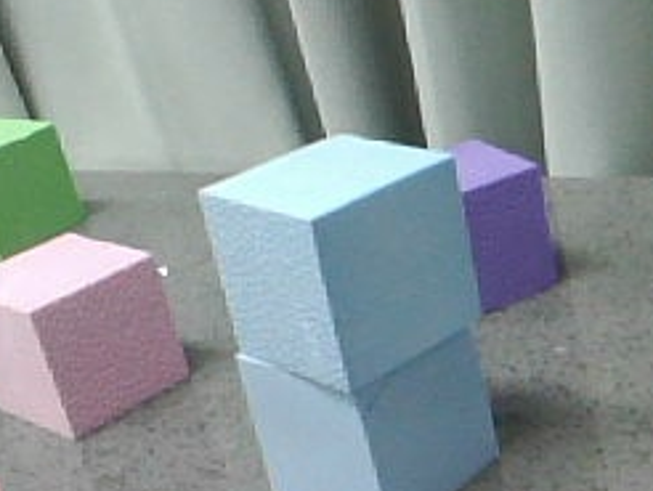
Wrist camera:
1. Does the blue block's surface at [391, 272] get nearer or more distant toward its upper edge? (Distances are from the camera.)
nearer
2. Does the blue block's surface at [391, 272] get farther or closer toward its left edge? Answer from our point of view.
closer
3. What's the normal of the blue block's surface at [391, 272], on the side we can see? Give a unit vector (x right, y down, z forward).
(0.63, 0.14, -0.76)
